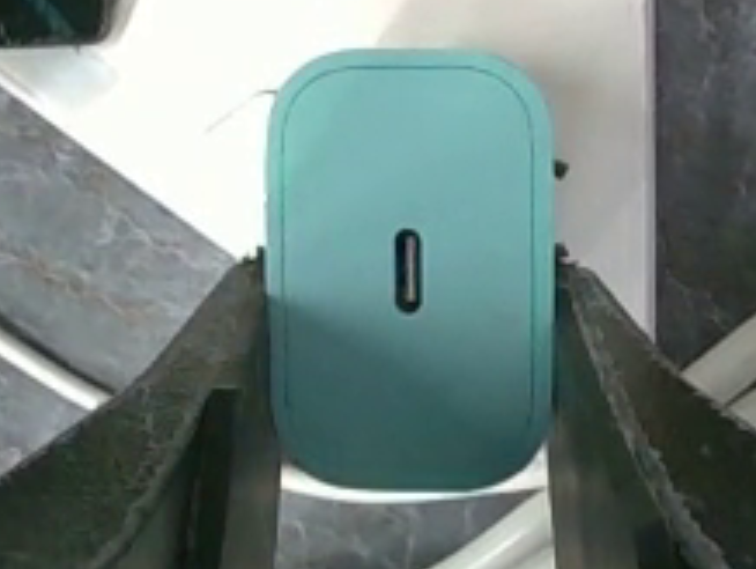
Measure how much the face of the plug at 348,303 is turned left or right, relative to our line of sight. 6° left
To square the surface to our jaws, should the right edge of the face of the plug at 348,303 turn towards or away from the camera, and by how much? Turn it 2° away from the camera
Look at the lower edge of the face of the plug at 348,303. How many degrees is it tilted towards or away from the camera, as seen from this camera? 10° away from the camera
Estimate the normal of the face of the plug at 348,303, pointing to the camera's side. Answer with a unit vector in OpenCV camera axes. [-0.08, 0.16, -0.98]
